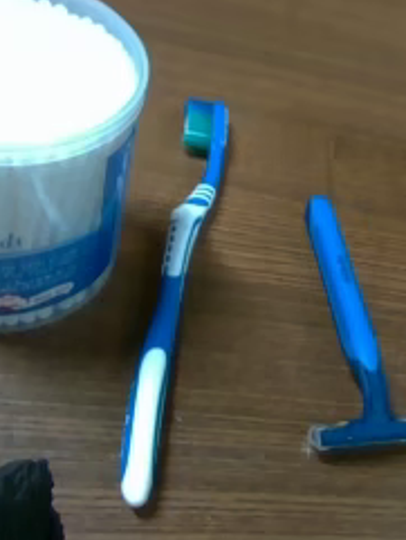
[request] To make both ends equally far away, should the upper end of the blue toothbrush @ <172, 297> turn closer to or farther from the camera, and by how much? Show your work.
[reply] Ends: upper <221, 102>; lower <121, 506>
Axis, lower to upper (right, down, forward): (0.15, -0.75, 0.65)
Result: Turn it closer to the camera by 41 degrees.
